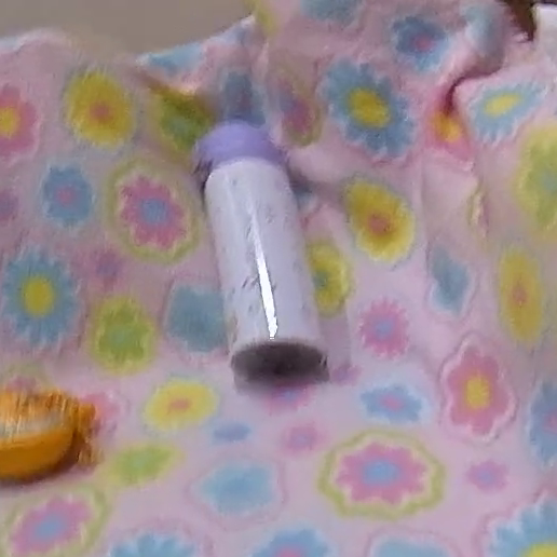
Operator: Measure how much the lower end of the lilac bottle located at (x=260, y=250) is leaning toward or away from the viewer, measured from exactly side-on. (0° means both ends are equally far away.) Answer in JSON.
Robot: {"direction": "toward", "degrees": 35}
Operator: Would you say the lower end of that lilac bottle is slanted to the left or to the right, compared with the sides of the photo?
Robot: right
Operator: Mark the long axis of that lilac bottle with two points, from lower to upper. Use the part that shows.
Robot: (x=284, y=381) and (x=228, y=121)
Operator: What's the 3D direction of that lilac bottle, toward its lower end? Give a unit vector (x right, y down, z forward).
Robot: (0.13, 0.83, -0.53)
